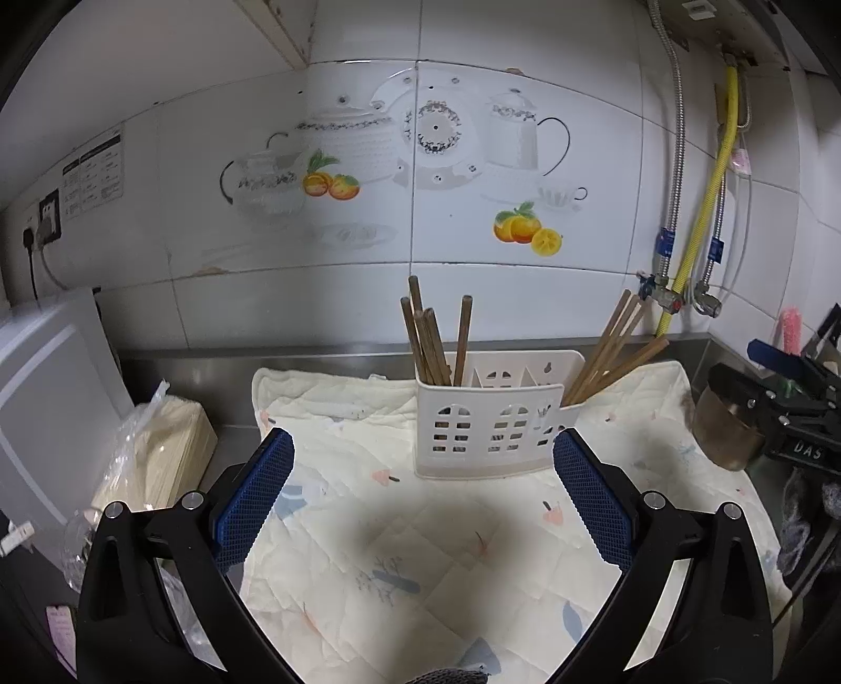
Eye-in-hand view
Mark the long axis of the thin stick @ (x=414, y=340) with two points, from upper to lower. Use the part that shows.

(x=403, y=297) and (x=424, y=383)

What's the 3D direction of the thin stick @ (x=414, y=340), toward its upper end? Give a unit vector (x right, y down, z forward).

x=-0.15, y=-0.67, z=-0.73

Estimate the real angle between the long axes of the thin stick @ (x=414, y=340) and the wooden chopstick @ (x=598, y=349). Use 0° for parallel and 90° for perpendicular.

24 degrees.

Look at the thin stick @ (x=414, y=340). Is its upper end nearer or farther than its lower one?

Nearer.

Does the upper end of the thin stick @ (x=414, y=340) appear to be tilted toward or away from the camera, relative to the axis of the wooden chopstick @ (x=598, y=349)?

Toward.

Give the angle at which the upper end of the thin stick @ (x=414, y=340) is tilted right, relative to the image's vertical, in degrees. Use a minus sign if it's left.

-14

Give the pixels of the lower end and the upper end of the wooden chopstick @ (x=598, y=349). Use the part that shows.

(x=564, y=406) and (x=628, y=289)

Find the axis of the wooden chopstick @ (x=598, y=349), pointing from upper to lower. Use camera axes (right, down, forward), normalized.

x=-0.20, y=0.81, z=0.56

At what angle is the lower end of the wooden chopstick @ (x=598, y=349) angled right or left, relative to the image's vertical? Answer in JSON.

{"direction": "left", "degrees": 29}

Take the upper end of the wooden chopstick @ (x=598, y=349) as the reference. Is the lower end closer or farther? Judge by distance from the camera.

Farther.

